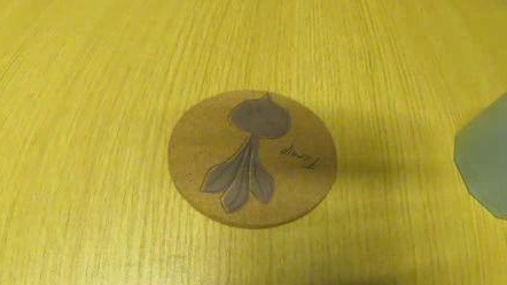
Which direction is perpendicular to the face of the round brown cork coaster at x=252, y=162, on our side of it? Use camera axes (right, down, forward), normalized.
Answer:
[0.14, -0.56, -0.81]
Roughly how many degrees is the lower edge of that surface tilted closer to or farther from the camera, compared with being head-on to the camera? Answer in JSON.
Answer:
{"direction": "closer", "degrees": 31}
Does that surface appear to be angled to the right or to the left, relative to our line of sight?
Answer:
Right.
